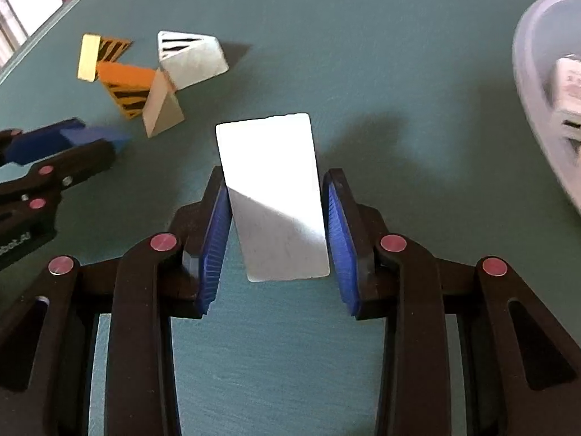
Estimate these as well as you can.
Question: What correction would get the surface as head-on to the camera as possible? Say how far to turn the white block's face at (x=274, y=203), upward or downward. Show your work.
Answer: Normal (right, down, forward): [-0.05, 0.44, -0.90]
Result: turn it up by 24°

